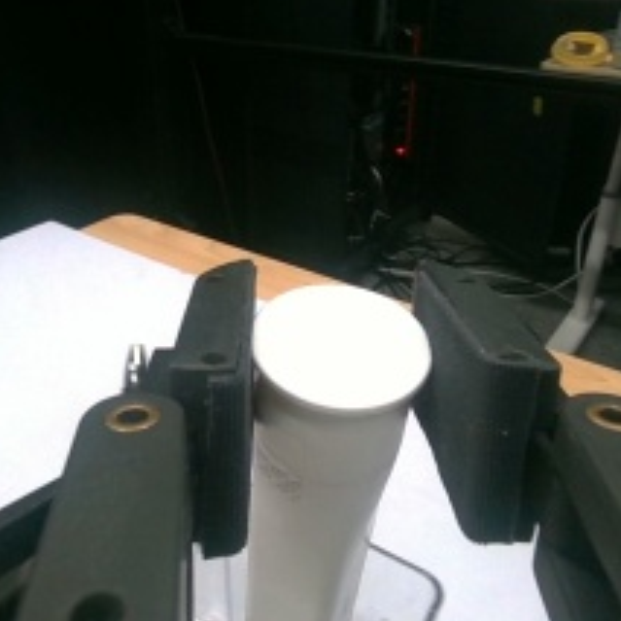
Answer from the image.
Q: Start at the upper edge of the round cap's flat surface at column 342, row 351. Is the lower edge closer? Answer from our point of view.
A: yes
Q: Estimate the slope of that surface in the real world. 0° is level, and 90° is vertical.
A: 12 degrees
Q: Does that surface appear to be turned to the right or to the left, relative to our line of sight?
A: right
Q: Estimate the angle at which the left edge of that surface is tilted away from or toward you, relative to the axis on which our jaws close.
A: toward by 6 degrees
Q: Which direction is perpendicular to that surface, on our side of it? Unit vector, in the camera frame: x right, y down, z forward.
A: x=0.15, y=-0.76, z=-0.63
